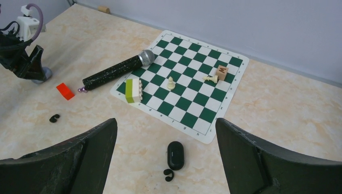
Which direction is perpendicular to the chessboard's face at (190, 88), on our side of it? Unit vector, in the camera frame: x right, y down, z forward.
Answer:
x=-0.05, y=-0.53, z=-0.84
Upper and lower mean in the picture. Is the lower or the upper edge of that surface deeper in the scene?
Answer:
the upper edge
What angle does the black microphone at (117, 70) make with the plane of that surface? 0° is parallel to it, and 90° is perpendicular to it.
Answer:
3°
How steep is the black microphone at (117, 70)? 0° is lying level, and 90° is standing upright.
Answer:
3°
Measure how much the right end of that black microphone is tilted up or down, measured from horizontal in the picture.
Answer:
24° up
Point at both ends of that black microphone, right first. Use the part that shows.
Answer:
(153, 54) and (77, 89)
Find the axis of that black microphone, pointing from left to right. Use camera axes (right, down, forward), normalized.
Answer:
x=0.88, y=-0.44, z=0.17
